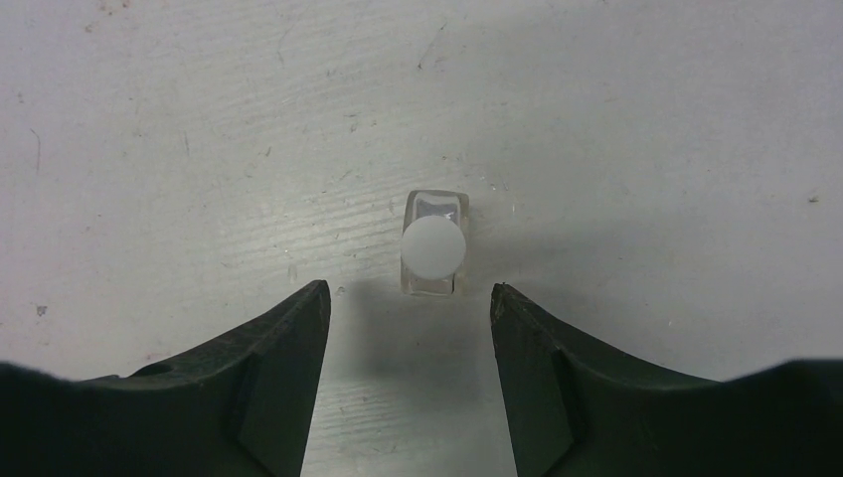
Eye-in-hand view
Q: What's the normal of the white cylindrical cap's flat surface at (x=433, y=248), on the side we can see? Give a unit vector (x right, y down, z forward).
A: (-0.01, -0.10, -0.99)
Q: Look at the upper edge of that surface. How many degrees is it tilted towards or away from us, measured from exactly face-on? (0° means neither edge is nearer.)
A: 5° away from us.
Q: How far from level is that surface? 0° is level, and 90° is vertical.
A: 5°.
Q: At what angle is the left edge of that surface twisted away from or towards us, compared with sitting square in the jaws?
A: 1° away from us.
